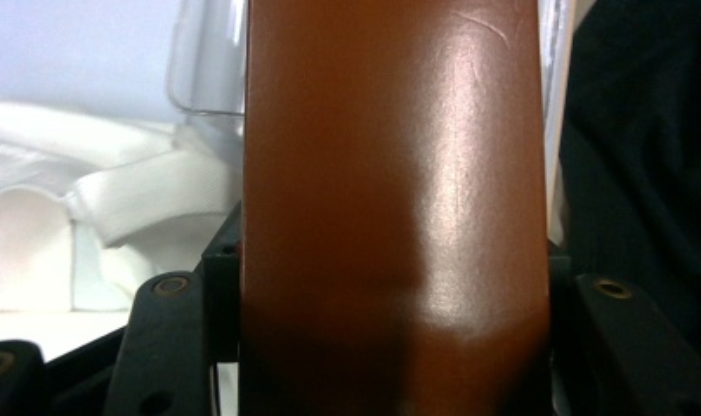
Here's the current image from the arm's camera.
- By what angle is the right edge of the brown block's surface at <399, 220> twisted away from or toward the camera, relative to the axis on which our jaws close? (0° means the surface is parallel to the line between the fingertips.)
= toward by 2°
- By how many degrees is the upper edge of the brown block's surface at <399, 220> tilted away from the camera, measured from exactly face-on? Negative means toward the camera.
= 0
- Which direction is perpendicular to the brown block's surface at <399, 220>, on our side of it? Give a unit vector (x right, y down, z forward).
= [0.01, -0.03, -1.00]
